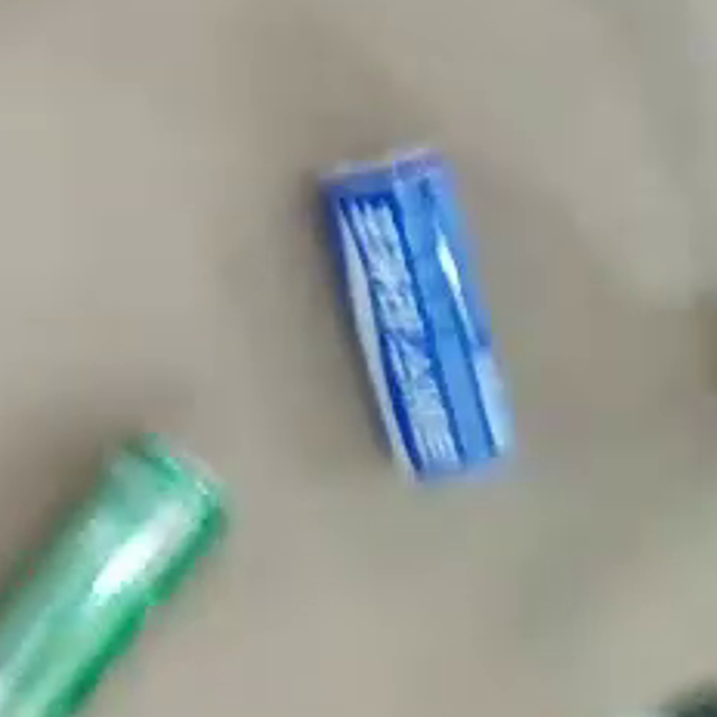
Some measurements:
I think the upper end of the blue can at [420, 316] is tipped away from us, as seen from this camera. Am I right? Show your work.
Ends: upper [376, 156]; lower [466, 475]
Axis, lower to upper (right, down, forward): x=-0.29, y=-0.93, z=-0.23
Result: no
